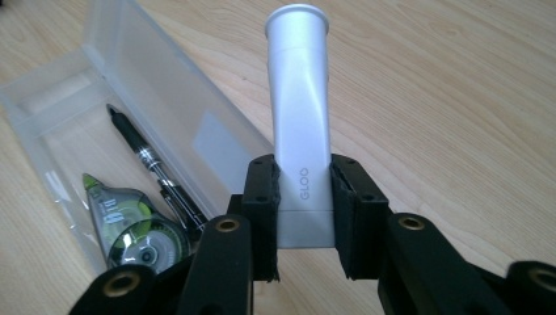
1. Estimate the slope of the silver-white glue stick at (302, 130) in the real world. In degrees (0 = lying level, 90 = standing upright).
13 deg
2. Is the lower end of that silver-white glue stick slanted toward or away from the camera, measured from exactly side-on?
toward
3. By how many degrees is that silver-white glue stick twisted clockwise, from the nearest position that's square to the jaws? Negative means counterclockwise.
-3
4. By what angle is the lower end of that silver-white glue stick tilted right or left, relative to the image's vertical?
right by 4 deg
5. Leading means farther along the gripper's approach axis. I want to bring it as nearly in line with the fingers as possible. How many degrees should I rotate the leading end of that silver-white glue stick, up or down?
turn it down by 62 deg
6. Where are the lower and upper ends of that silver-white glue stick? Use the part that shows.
(309, 247) and (294, 4)
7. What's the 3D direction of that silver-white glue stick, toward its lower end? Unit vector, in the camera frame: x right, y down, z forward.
(0.04, 0.98, -0.19)
